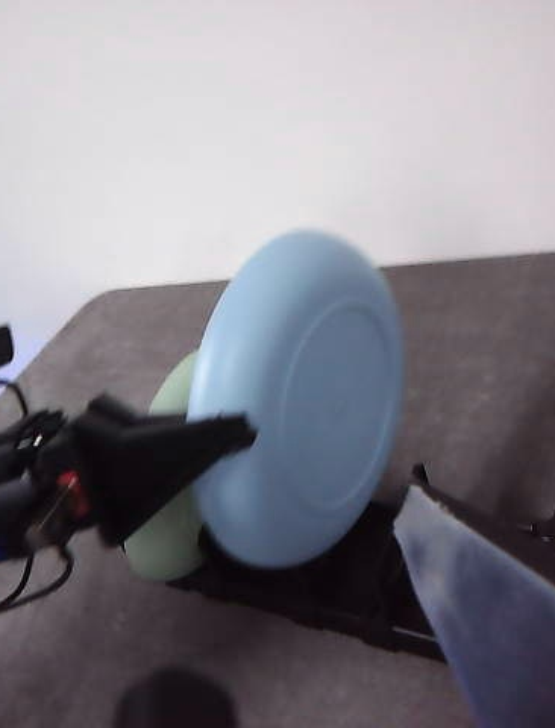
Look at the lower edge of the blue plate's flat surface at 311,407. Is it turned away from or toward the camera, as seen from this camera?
Away from the camera
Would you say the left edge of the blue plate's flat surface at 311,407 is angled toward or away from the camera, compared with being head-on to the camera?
Toward the camera
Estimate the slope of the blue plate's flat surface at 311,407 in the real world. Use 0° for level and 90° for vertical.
90°
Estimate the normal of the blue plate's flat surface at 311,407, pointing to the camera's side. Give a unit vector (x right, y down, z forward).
x=0.75, y=0.16, z=-0.64
